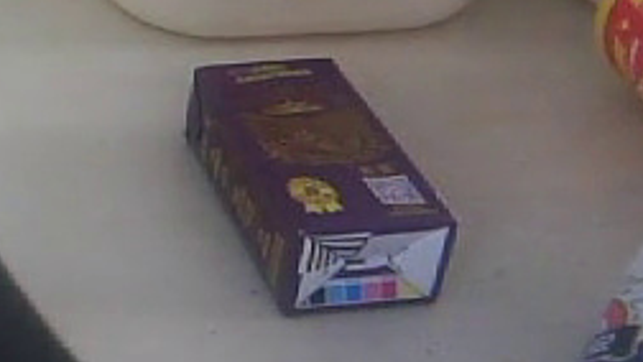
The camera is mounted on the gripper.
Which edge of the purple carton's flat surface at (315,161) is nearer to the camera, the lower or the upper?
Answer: lower
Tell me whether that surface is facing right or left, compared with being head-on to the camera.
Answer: right
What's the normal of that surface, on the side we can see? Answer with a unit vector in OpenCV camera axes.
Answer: (0.13, -0.81, -0.58)
